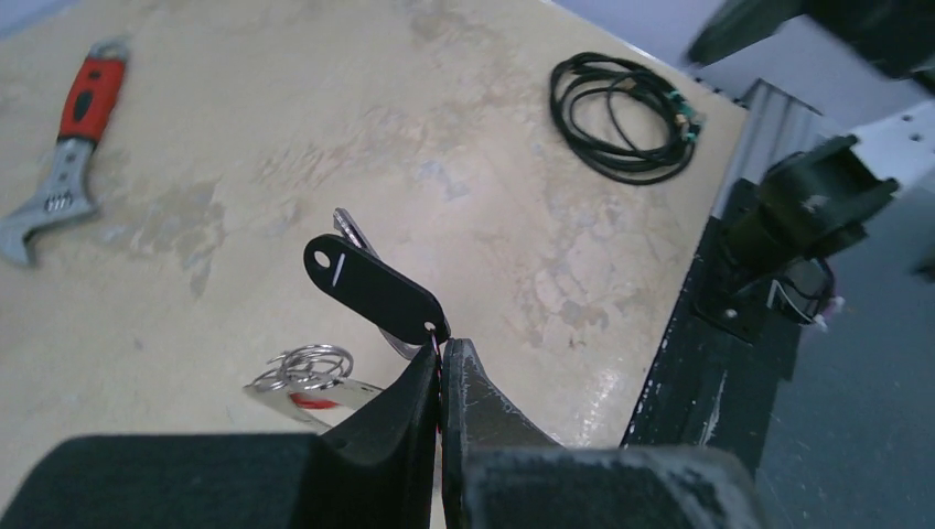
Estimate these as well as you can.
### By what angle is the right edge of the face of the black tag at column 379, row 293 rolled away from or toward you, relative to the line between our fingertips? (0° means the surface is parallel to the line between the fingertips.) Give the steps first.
Normal (right, down, forward): [-0.04, 0.12, -0.99]
Line between the fingertips: [1.00, 0.01, 0.00]
Result: 2 degrees toward.

